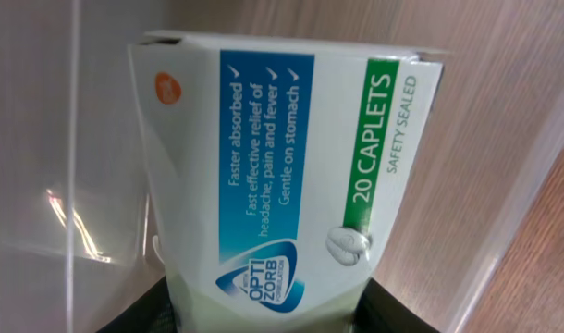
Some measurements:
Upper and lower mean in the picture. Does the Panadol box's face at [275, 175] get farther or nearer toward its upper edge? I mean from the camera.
Nearer
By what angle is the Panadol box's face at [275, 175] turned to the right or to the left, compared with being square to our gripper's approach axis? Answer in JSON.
{"direction": "right", "degrees": 2}
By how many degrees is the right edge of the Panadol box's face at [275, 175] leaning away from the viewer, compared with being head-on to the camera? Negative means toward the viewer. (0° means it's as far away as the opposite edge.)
3
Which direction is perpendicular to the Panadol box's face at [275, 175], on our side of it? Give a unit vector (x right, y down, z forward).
x=0.07, y=0.34, z=-0.94
